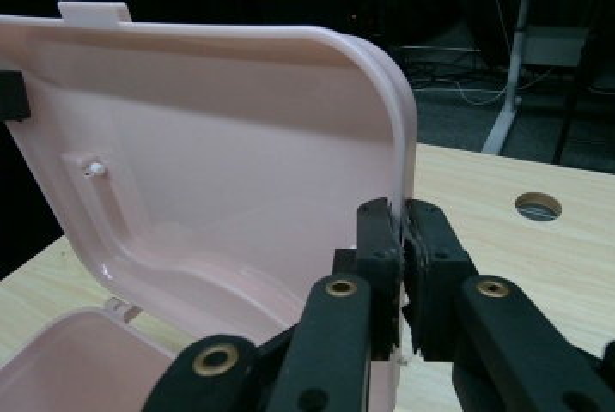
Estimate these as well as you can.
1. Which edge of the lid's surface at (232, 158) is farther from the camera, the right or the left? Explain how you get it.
Normal (right, down, forward): x=-0.56, y=0.40, z=-0.72
Result: Left
